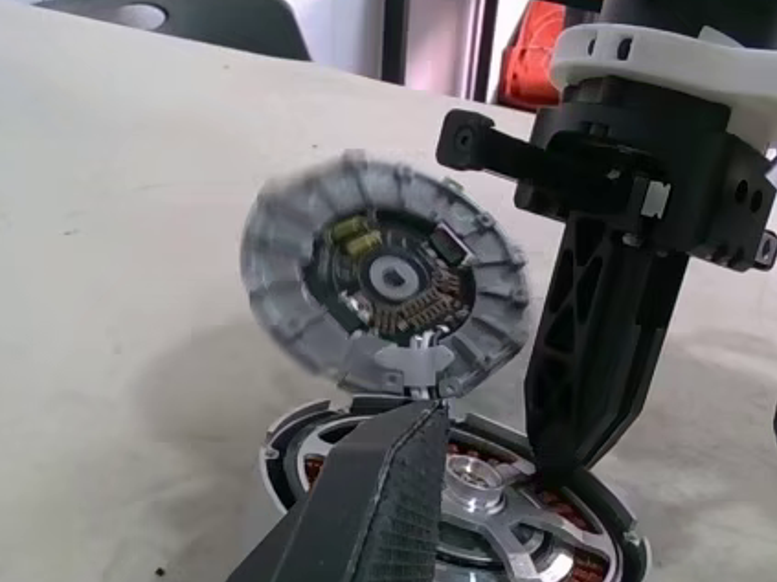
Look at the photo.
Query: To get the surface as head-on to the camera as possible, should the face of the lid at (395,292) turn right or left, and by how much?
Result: Turn it 9 degrees left
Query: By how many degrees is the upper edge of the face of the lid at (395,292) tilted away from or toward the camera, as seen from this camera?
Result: 6 degrees away
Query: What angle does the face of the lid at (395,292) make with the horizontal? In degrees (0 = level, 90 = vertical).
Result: 56 degrees
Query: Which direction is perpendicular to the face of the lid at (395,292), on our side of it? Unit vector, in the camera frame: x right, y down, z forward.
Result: (0.14, -0.10, -0.98)
